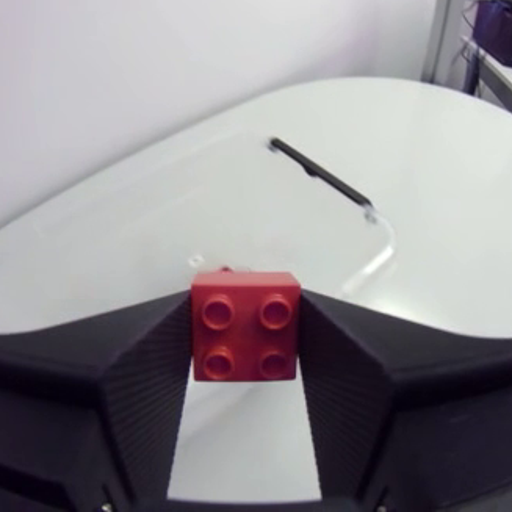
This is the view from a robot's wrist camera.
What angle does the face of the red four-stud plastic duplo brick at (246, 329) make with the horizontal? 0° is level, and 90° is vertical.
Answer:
43°.
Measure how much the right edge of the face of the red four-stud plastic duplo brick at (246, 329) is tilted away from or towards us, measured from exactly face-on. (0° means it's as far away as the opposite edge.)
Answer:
1° away.
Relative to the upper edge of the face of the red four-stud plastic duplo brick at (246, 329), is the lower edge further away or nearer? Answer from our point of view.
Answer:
Further away.
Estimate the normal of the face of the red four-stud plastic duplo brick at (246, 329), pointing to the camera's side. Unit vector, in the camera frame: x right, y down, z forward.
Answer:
(0.04, 0.11, -0.99)
